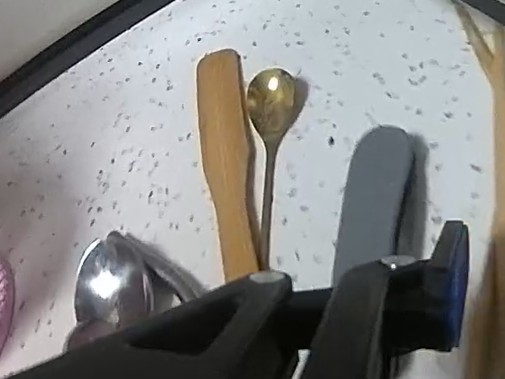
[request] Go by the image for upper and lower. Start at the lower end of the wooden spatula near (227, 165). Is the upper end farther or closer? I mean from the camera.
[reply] Farther.
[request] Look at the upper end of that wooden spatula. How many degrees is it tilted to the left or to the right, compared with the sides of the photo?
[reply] 6 deg left.
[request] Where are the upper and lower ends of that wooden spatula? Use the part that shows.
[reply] (218, 50) and (242, 279)
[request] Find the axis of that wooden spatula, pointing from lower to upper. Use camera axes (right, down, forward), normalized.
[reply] [-0.11, -0.74, 0.67]
